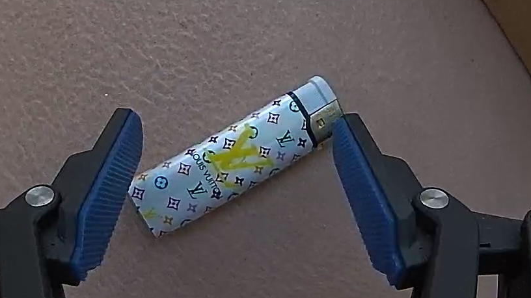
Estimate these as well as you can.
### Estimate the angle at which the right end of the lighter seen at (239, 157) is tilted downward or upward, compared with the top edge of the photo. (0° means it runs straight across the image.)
Upward by 31°

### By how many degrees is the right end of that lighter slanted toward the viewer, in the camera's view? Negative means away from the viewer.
-6

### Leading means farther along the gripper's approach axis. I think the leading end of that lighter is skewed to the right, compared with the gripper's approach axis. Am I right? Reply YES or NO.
YES

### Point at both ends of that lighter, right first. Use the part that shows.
(335, 95) and (138, 213)

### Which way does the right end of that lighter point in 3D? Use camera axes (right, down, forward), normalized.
[0.83, -0.53, 0.16]

